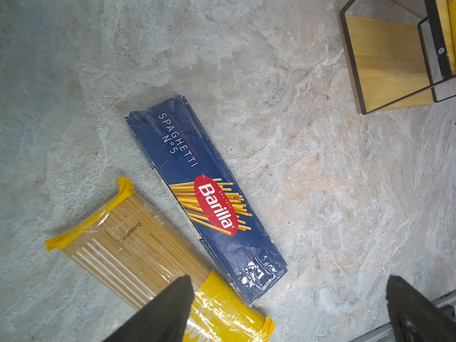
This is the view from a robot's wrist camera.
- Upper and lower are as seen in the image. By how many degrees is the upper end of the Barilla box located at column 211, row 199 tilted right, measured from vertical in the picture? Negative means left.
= -31
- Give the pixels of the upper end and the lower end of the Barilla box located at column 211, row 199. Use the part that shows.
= column 154, row 102 and column 266, row 291
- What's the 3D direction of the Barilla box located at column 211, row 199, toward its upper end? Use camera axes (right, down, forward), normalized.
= x=-0.50, y=-0.86, z=-0.03
